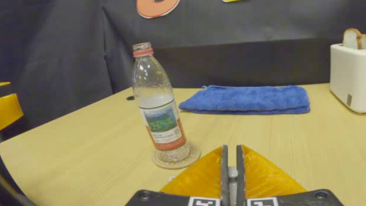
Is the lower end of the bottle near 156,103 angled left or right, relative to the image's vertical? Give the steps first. Ends: lower 177,162; upper 143,42
Result: right
